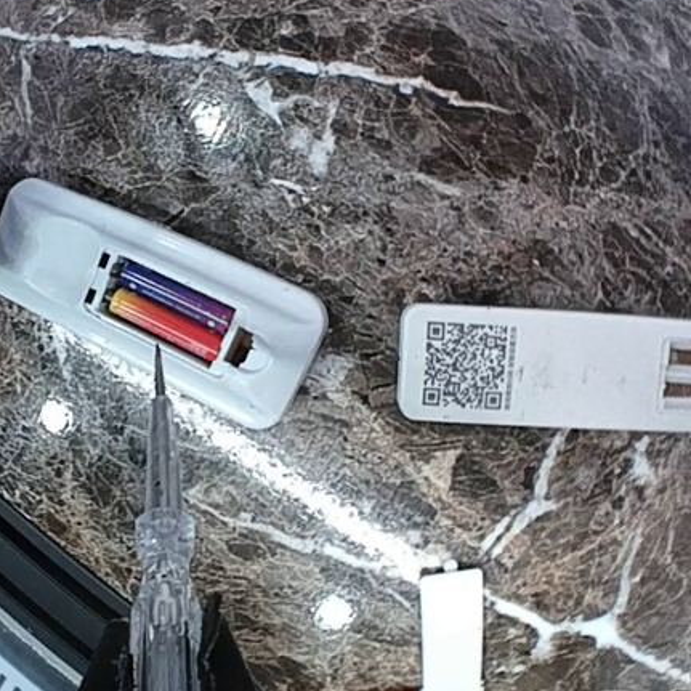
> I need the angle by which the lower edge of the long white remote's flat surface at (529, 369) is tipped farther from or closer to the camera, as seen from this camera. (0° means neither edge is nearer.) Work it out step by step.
Normal (right, down, forward): (-0.06, 0.08, -1.00)
Result: 7° farther from the camera
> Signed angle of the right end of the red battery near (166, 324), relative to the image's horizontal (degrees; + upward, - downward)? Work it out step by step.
Ends: right (220, 352); left (112, 297)
Result: -27
